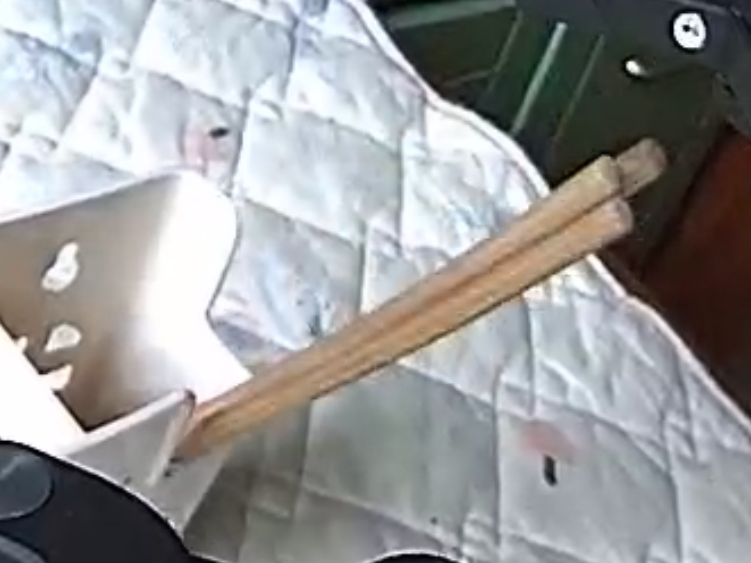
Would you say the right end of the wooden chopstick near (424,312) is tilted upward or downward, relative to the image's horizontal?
Up
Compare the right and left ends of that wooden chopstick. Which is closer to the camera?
Right
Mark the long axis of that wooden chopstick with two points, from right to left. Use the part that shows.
(667,161) and (169,445)
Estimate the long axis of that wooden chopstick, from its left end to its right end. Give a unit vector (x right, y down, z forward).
(0.72, -0.41, -0.56)
